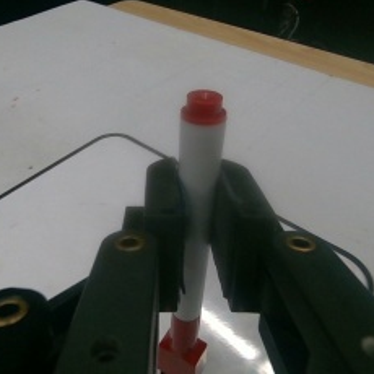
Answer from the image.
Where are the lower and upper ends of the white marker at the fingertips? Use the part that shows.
(189,351) and (205,90)
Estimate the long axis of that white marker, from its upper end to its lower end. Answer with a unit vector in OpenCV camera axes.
[-0.04, 0.88, 0.47]
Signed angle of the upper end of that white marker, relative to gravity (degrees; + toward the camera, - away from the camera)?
-16
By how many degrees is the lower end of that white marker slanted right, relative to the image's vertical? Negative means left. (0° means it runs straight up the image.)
-4
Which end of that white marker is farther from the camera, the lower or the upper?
lower
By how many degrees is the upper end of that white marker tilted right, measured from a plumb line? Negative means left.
0
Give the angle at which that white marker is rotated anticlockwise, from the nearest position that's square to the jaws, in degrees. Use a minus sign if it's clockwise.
0
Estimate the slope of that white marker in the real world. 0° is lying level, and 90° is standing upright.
74 degrees
